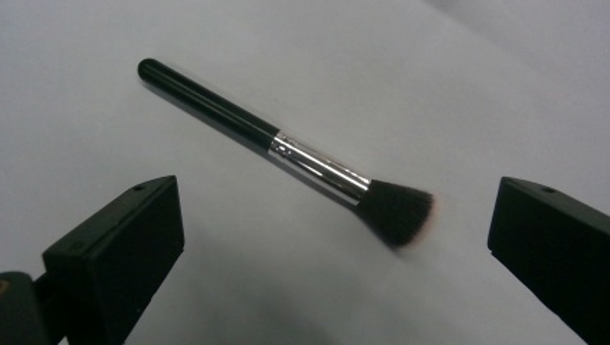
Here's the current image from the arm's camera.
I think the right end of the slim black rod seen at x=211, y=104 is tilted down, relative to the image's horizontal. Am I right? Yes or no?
yes
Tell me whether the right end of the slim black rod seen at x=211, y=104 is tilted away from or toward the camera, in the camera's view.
toward
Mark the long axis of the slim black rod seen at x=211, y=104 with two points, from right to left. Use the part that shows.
x=273, y=140 and x=140, y=63
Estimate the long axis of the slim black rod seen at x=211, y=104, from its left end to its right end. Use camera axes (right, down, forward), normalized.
(0.86, 0.50, -0.08)
